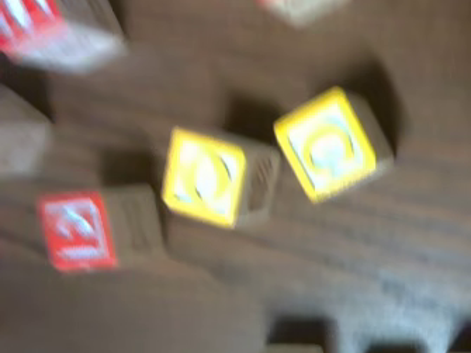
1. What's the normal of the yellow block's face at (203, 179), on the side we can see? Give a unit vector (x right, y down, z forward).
[-0.51, 0.07, -0.86]
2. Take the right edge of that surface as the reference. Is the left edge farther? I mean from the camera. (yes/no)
Yes.
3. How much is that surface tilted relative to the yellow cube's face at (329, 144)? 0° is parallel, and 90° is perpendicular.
1°.
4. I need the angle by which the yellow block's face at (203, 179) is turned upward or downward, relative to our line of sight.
Down by 5°.
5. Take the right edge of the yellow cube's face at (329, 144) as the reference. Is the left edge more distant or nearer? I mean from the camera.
More distant.
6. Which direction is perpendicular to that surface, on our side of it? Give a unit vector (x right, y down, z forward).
[-0.52, 0.08, -0.85]
